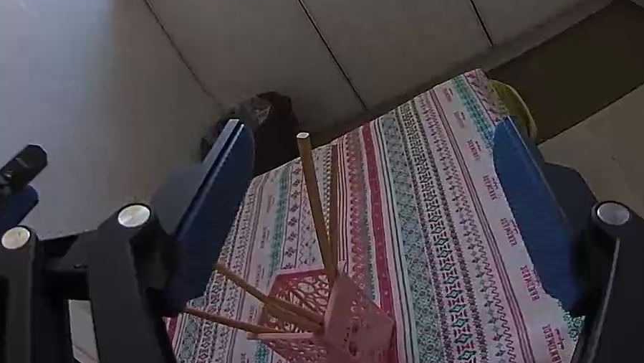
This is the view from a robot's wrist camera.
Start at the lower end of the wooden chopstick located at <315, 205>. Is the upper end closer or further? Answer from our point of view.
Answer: closer
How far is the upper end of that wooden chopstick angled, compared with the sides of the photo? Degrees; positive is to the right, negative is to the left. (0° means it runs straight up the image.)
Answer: -12
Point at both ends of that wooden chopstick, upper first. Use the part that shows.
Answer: <302, 132> and <331, 276>
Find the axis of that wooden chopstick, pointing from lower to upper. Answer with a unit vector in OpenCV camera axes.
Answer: x=-0.14, y=-0.82, z=-0.56
